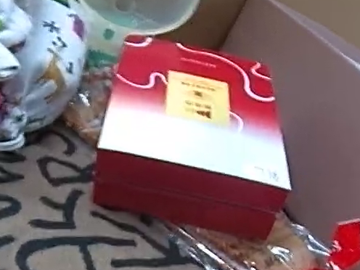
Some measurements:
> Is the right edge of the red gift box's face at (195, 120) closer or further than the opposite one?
Further.
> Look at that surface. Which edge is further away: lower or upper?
Upper.
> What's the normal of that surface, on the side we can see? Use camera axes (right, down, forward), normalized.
x=0.21, y=-0.79, z=-0.58
